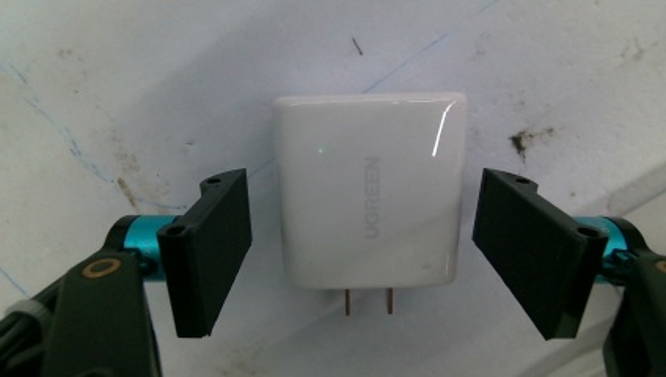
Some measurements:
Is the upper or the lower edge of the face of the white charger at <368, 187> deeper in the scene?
Lower.
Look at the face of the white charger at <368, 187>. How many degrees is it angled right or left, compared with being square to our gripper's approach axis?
1° left.
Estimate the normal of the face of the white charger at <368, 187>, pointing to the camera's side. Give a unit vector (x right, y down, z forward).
[-0.01, 0.23, -0.97]
